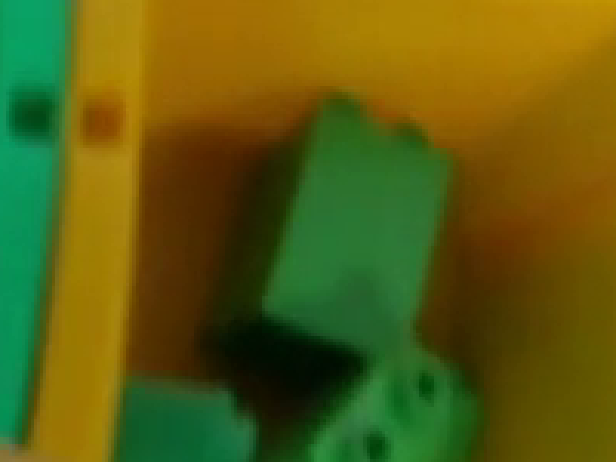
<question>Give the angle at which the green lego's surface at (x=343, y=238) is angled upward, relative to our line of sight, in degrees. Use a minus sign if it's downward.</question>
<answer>14</answer>
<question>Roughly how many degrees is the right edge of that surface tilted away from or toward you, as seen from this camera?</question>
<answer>27° away from me</answer>
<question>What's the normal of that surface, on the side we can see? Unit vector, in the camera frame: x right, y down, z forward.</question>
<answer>x=0.42, y=-0.22, z=-0.88</answer>
